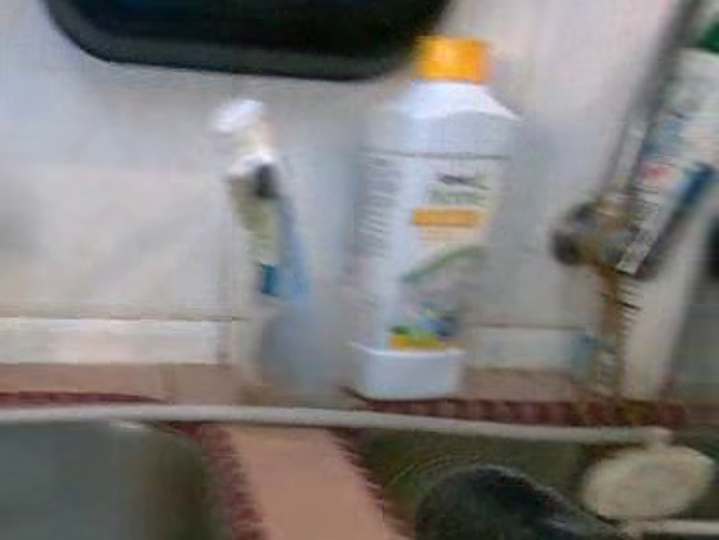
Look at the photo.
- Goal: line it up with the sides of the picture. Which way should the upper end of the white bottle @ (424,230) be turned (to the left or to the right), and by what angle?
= Turn it left by 9°
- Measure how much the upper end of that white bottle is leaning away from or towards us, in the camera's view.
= Towards by 4°
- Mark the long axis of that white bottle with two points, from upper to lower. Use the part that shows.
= (454,36) and (397,401)
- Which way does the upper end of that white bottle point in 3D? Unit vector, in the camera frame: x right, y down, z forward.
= [0.10, -0.99, -0.11]
